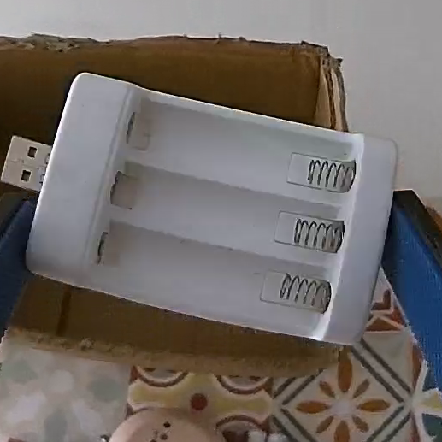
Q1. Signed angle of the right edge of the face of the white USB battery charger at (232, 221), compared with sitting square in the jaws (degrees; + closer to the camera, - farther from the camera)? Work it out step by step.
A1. Normal (right, down, forward): x=0.03, y=-0.02, z=-1.00
Line between the fingertips: x=1.00, y=0.00, z=0.03
Result: 0

